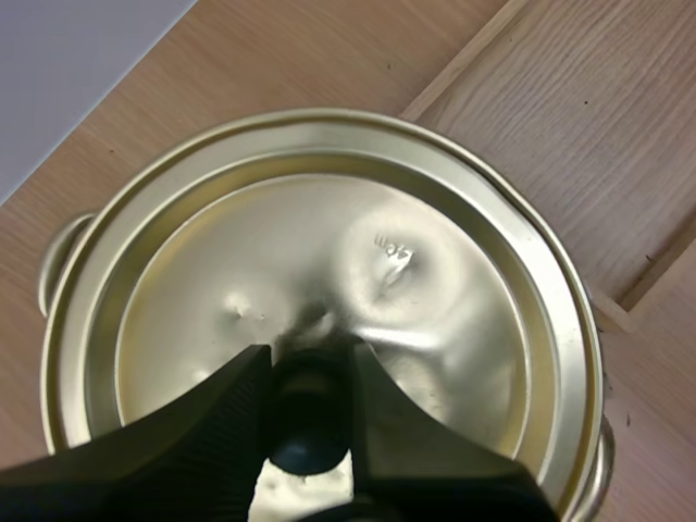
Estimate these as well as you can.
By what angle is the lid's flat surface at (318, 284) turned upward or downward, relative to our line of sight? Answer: down by 5 degrees
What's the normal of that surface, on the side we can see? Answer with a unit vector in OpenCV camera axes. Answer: x=-0.07, y=0.04, z=-1.00
